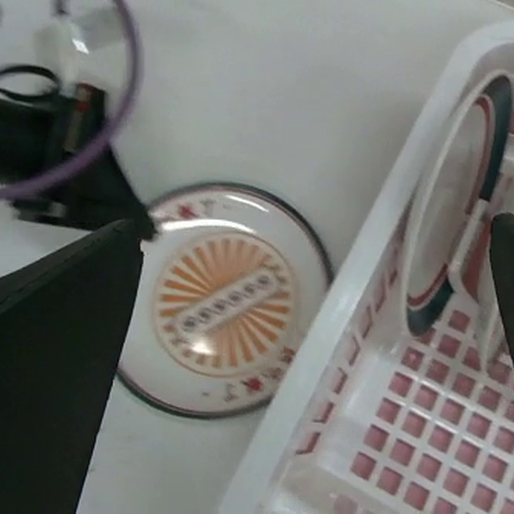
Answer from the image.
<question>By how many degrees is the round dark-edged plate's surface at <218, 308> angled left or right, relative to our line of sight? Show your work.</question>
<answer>Normal (right, down, forward): x=-0.14, y=-0.24, z=-0.96
Result: 11° left</answer>
